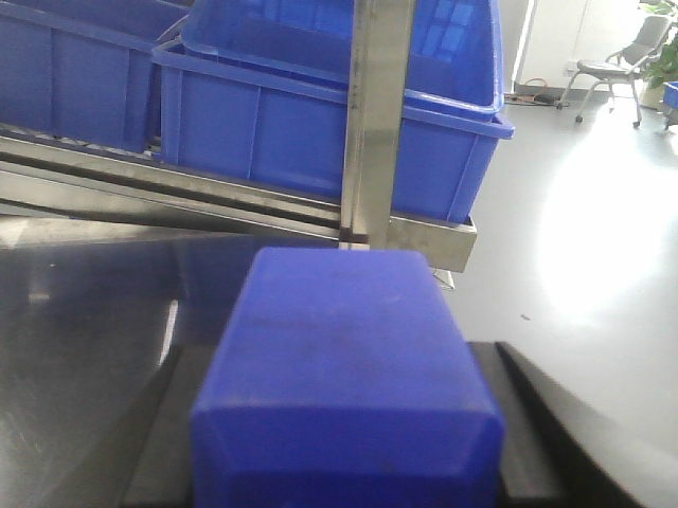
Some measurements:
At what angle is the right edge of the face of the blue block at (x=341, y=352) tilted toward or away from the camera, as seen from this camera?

Away from the camera by 3 degrees.

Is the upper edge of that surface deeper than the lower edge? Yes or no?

Yes.

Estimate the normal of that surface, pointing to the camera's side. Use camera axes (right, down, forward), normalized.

(0.03, -0.92, -0.38)

